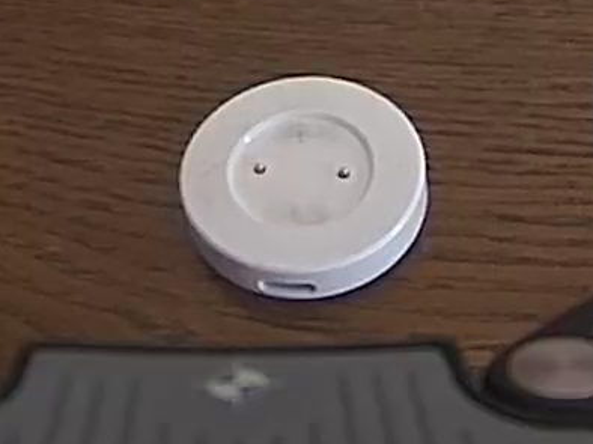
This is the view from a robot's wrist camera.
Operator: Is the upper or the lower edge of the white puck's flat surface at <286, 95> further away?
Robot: Upper
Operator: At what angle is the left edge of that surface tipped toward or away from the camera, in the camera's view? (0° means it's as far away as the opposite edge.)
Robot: 7° away
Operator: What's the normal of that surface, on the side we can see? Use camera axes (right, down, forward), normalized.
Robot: [-0.09, -0.51, -0.85]
